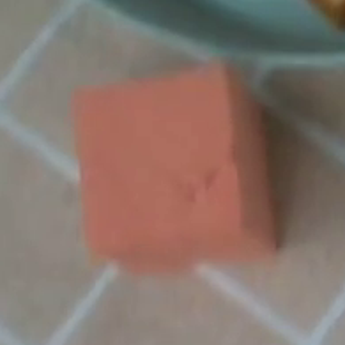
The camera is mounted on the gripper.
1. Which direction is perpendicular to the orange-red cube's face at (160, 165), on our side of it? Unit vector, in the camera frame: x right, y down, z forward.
(-0.25, -0.21, -0.95)
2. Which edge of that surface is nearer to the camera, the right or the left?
the right edge
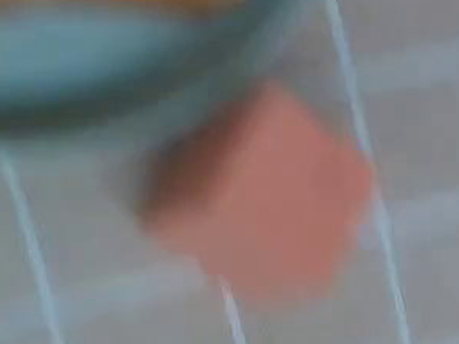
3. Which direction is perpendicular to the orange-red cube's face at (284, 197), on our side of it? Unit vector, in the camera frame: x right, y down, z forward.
(0.48, -0.18, -0.86)
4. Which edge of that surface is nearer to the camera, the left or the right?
the left edge
